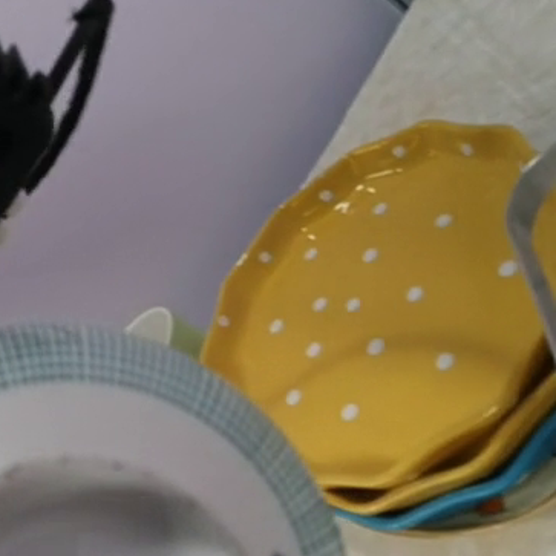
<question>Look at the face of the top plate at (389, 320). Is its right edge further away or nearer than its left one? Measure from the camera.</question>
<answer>nearer</answer>
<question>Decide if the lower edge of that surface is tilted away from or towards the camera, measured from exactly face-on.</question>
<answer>towards</answer>
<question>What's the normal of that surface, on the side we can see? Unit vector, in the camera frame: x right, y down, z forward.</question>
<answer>(-0.61, -0.55, -0.58)</answer>
